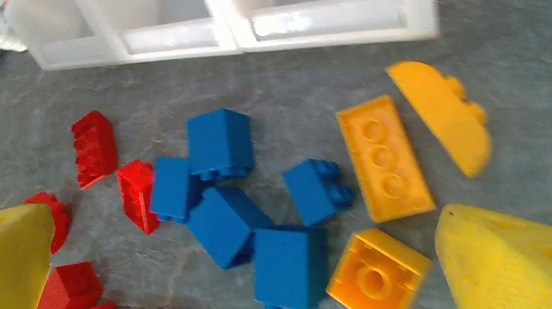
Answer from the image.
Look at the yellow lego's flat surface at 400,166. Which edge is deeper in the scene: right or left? Left.
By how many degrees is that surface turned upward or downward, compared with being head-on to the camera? 2 degrees up.
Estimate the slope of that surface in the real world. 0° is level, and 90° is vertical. 1 degree.
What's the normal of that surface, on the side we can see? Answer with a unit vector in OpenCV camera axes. [-0.47, -0.07, -0.88]
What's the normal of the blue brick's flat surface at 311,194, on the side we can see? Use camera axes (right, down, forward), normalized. [-0.46, -0.07, -0.88]
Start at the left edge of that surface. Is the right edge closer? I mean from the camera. Yes.
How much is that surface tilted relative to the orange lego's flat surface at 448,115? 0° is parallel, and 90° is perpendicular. 1 degree.
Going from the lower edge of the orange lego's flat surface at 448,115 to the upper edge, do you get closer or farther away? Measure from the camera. Farther away.
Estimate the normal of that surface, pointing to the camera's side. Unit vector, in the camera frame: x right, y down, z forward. [-0.45, -0.08, -0.89]
